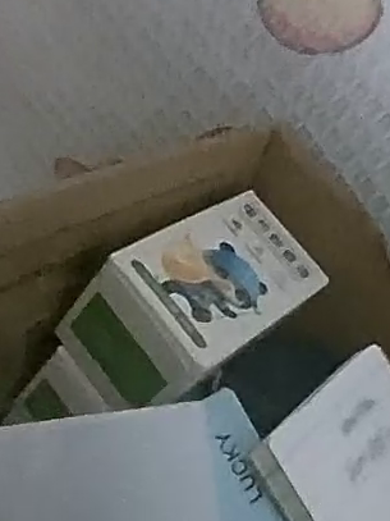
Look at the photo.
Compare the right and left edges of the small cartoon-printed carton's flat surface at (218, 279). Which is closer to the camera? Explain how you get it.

Normal (right, down, forward): x=0.51, y=-0.57, z=-0.64
Result: the left edge

